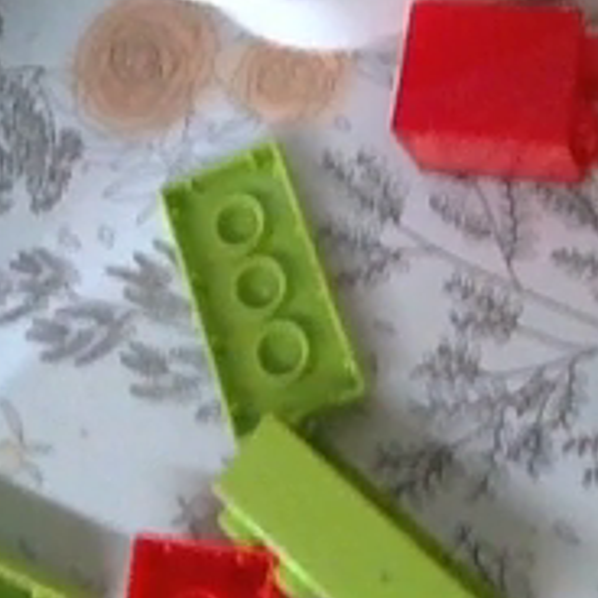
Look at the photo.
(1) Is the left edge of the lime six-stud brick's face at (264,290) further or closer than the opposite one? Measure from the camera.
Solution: further
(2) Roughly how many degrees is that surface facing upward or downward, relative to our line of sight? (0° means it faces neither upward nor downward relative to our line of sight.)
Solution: upward by 12 degrees
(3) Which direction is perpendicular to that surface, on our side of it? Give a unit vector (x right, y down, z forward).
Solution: x=-0.29, y=-0.19, z=-0.94
